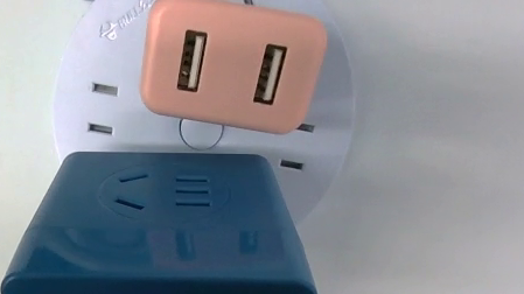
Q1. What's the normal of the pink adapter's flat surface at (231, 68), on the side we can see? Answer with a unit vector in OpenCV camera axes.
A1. [0.15, 0.30, -0.94]

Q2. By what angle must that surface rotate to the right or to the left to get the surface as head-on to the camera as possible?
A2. turn it left by 6 degrees

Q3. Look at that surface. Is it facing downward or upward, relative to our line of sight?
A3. down

